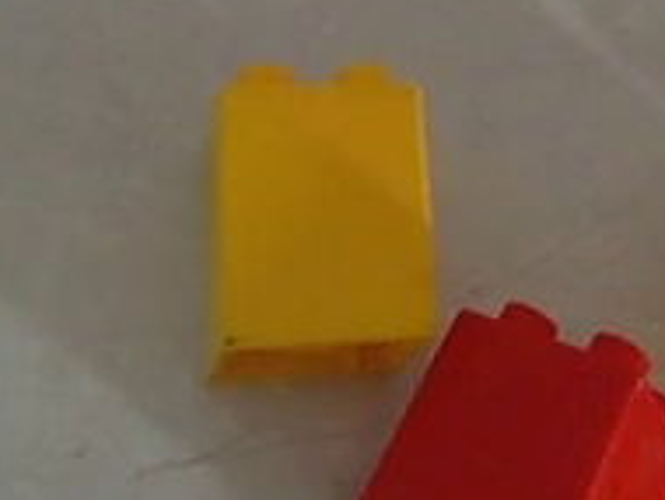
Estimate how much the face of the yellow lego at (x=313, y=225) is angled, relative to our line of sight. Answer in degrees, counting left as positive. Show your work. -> Normal (right, down, forward): [0.14, -0.23, -0.96]
Result: -8
